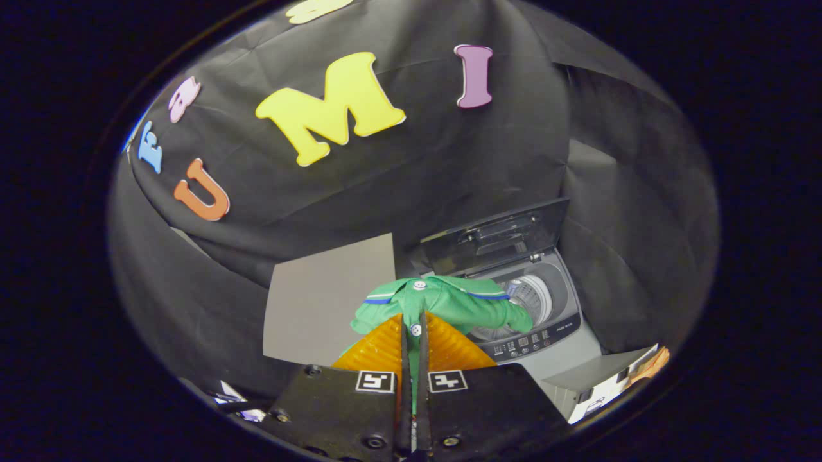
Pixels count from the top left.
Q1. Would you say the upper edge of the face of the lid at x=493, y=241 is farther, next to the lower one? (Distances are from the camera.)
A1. no

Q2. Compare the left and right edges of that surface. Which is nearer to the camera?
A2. the left edge

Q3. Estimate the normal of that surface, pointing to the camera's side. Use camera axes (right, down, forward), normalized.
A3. x=0.09, y=0.67, z=-0.74

